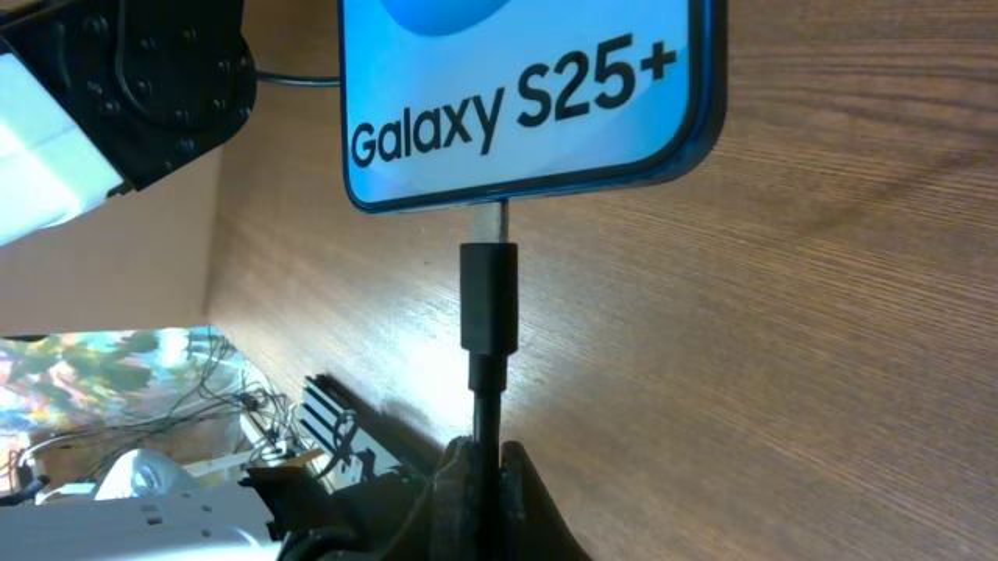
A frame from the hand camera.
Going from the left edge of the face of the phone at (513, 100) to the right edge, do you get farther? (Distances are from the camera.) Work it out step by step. Normal (right, down, forward): (-0.62, 0.05, -0.78)
Result: Nope.
